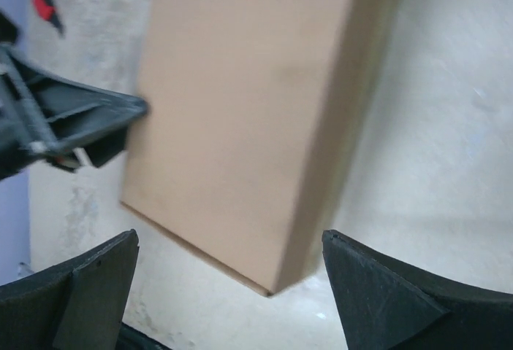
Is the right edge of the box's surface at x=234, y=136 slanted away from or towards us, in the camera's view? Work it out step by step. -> Normal (right, down, forward): [-0.55, 0.01, -0.84]
Result: towards
